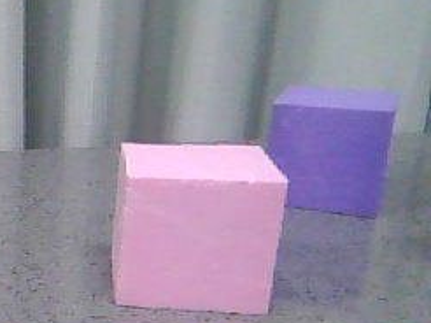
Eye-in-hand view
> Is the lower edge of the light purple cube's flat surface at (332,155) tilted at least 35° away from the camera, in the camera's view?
no
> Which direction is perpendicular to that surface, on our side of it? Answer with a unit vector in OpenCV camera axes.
x=-0.21, y=0.24, z=-0.95
